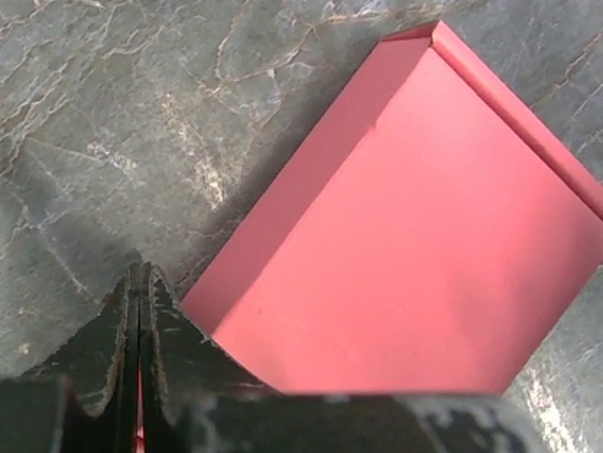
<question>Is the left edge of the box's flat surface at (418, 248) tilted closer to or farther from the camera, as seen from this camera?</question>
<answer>closer to the camera</answer>
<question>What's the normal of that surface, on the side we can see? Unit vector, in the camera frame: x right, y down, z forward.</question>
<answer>[0.43, 0.18, -0.89]</answer>
